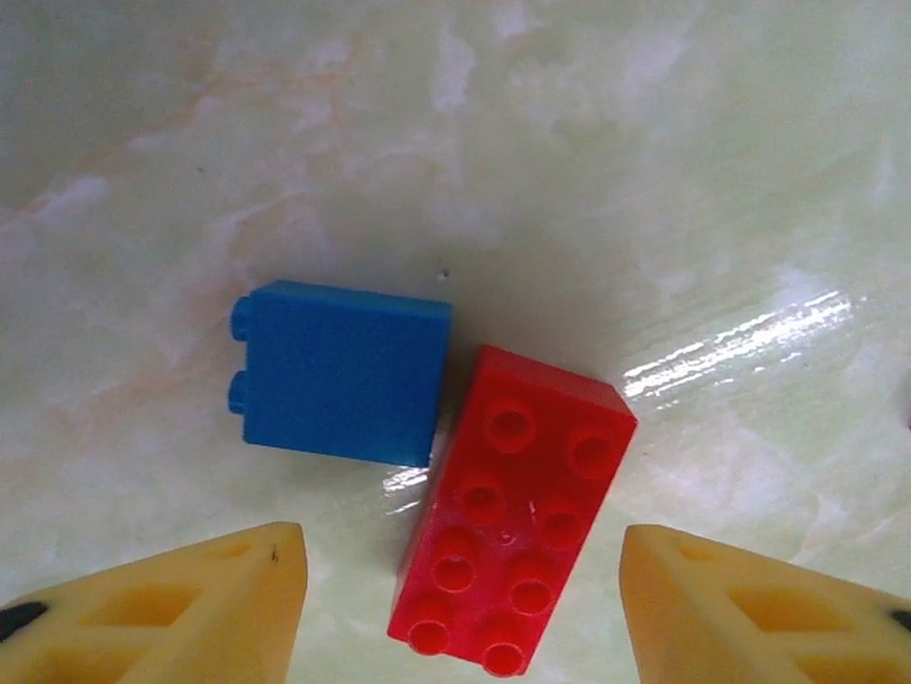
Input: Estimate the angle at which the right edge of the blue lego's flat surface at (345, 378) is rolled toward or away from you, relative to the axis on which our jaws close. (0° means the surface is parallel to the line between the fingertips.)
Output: toward me by 1°
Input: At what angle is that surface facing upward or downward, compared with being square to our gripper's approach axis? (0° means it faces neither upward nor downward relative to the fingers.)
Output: upward by 15°
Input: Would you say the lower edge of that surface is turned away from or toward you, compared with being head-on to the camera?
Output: away from me
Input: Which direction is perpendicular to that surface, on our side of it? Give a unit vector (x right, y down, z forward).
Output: x=-0.03, y=0.24, z=-0.97
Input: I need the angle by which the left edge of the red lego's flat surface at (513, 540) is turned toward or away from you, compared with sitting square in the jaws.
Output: away from me by 3°
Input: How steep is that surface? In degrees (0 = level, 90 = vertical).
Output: 2°
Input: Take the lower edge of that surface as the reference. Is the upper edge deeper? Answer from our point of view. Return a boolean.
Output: false
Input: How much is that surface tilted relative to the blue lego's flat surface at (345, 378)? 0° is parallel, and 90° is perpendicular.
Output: 2°
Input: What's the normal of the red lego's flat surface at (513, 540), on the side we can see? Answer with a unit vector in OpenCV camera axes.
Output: x=-0.06, y=0.23, z=-0.97
